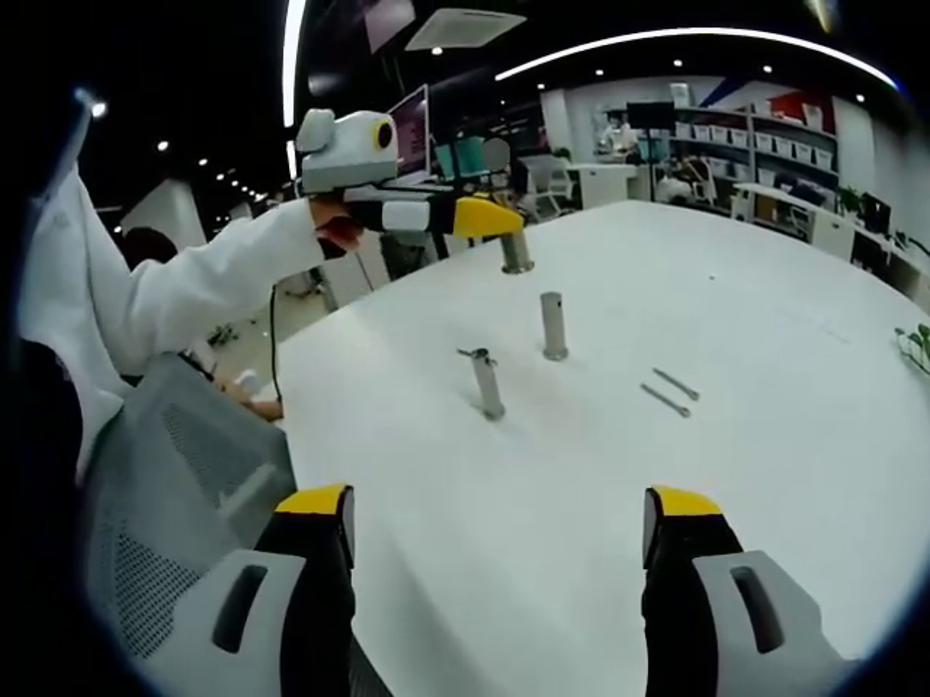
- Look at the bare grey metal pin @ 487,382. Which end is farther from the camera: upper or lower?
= lower
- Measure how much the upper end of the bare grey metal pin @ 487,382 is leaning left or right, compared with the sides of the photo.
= left by 14 degrees
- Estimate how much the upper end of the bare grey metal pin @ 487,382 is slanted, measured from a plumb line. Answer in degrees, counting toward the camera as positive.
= 0
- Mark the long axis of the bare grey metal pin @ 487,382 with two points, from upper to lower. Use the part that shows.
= 478,345 and 496,419
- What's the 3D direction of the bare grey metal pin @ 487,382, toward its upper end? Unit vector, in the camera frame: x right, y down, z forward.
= [-0.22, -0.81, -0.54]
